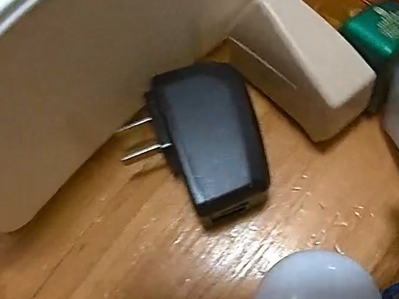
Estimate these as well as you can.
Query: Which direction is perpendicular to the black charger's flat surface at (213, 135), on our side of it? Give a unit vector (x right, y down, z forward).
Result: x=-0.02, y=-0.37, z=-0.93
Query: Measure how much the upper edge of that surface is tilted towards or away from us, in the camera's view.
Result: Away from us by 24 degrees.
